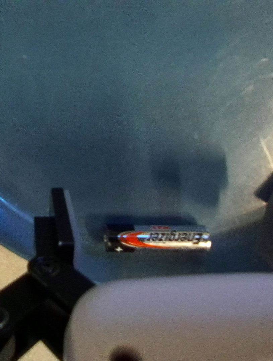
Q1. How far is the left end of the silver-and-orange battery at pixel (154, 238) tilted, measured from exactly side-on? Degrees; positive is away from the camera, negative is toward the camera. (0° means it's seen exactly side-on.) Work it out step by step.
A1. Ends: left (104, 238); right (210, 239)
Axis, right to left (right, down, forward): [-0.98, 0.01, -0.19]
Result: -13

